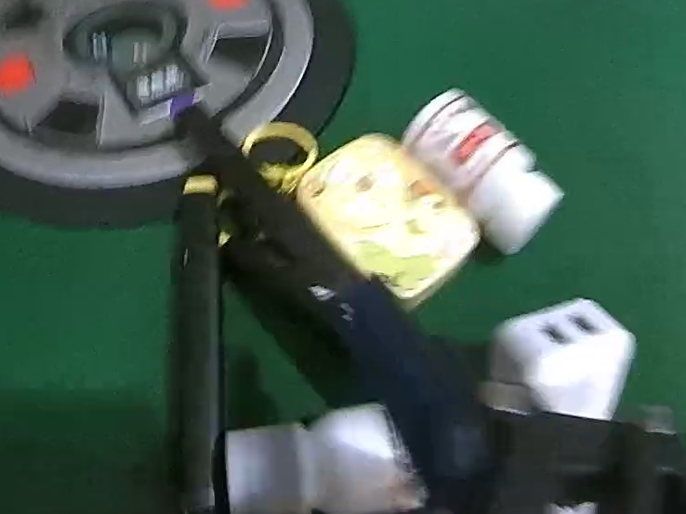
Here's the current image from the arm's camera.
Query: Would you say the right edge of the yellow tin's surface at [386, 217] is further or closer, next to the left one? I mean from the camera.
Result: Further
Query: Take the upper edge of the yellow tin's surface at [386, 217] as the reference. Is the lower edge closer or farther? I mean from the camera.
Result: Closer
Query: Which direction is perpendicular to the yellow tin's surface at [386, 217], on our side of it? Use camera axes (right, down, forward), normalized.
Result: [0.08, -0.38, -0.92]
